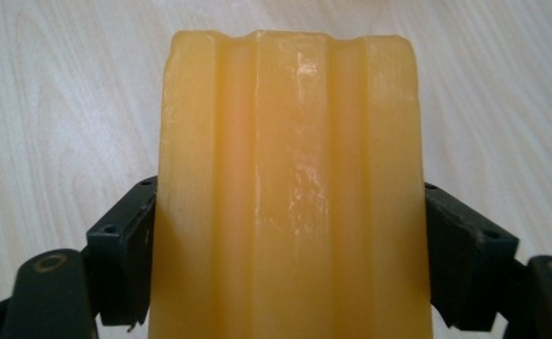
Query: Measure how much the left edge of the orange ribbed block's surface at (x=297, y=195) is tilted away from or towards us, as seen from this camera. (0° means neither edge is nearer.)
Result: towards by 8°
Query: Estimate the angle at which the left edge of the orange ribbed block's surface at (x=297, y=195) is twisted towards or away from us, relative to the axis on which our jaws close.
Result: 0°
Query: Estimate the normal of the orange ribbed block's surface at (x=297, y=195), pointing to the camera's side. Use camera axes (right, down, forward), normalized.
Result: x=0.08, y=-0.15, z=-0.99
